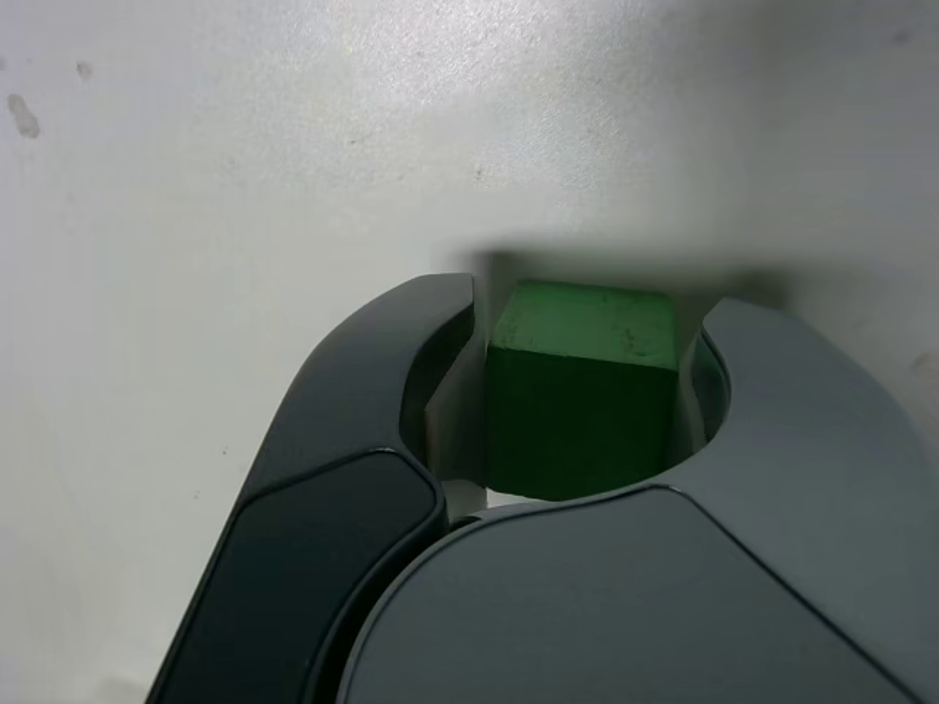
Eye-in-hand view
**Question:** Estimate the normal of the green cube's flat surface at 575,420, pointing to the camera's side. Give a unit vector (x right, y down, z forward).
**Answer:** [-0.24, 0.32, -0.92]

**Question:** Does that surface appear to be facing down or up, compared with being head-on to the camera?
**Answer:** down

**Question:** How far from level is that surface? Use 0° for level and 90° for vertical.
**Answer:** 10°

